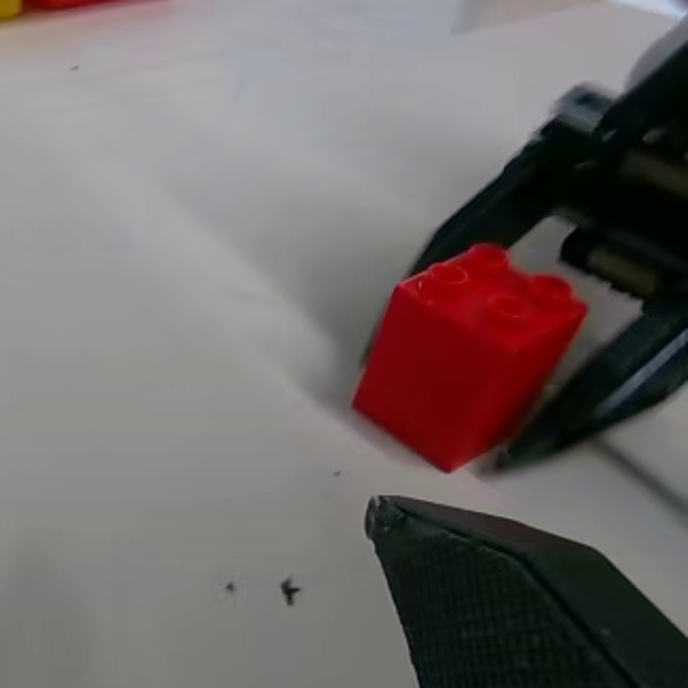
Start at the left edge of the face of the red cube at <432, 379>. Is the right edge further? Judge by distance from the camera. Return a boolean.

false

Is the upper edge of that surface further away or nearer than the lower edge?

nearer

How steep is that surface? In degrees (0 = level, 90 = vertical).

89 deg

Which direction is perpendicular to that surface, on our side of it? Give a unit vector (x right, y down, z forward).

[-0.60, 0.28, -0.75]

